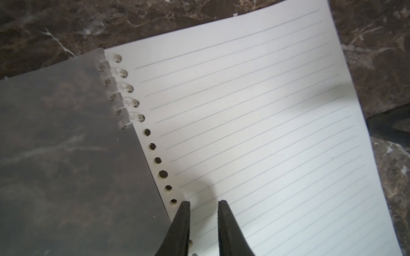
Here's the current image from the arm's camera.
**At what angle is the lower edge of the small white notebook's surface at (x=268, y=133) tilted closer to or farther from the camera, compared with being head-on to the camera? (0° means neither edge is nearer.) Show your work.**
Normal (right, down, forward): x=0.17, y=-0.05, z=-0.98
Result: 1 degree closer to the camera

